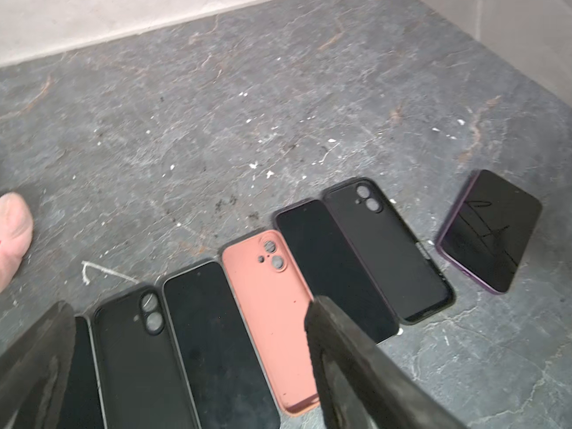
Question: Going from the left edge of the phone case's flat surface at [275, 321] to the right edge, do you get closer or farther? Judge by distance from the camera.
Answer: Farther.

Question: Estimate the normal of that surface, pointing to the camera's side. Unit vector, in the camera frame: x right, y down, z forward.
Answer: (0.25, -0.38, -0.89)

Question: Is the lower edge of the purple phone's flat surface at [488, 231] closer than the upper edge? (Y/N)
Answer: Y

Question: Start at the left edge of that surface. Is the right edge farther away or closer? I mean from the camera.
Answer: Farther away.

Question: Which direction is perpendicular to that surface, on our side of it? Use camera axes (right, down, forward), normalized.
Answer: (0.26, -0.40, -0.88)

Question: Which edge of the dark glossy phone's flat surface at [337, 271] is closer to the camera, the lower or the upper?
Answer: Lower.

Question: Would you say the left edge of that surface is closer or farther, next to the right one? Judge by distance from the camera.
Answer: Closer.

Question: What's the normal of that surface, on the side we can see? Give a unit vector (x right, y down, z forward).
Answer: (0.27, -0.38, -0.88)

